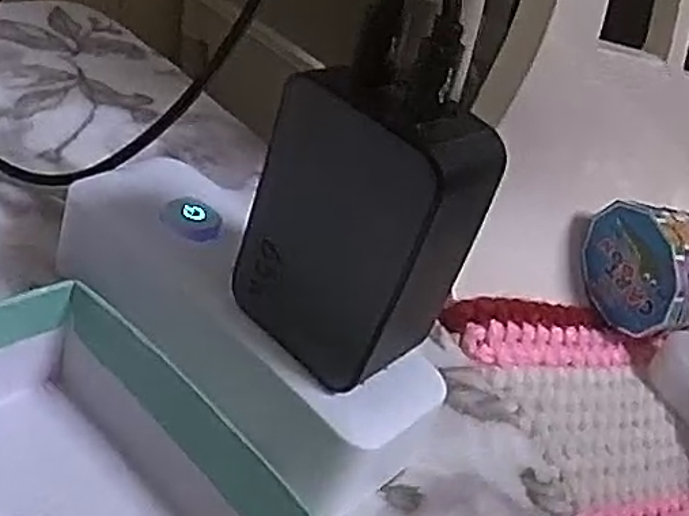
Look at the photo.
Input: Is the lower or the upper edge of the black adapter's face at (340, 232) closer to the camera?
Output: upper
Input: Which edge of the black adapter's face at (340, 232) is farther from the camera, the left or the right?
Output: left
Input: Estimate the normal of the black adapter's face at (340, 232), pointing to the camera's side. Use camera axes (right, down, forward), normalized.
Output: x=-0.54, y=0.28, z=-0.80
